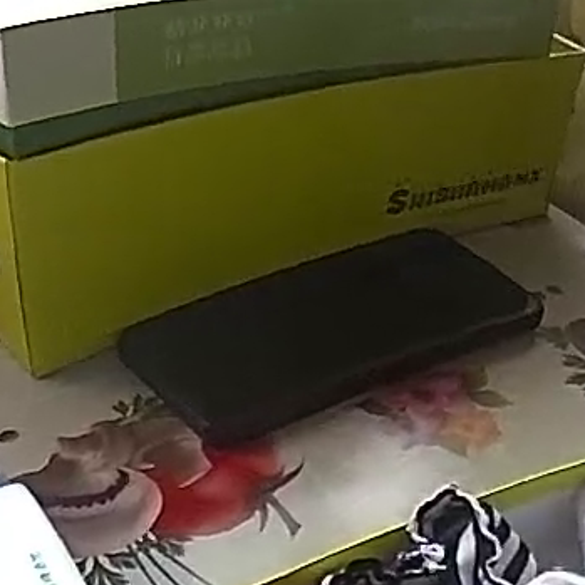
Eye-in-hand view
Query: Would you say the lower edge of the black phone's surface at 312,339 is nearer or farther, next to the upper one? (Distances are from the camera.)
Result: nearer
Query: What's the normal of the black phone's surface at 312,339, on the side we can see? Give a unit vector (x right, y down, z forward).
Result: (0.06, -0.81, -0.59)
